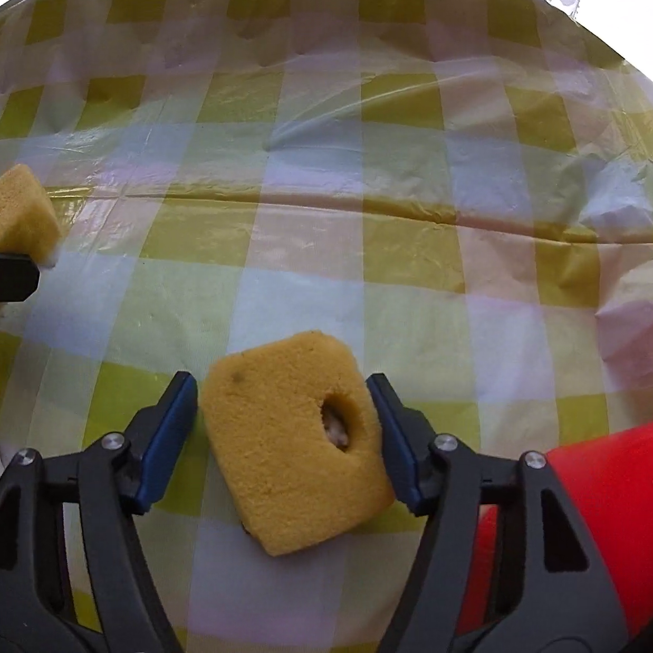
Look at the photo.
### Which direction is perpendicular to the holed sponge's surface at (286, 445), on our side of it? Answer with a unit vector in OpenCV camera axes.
x=0.16, y=-0.37, z=-0.91

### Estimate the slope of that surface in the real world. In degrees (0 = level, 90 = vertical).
2°.

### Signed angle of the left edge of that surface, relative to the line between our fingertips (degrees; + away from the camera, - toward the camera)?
-2

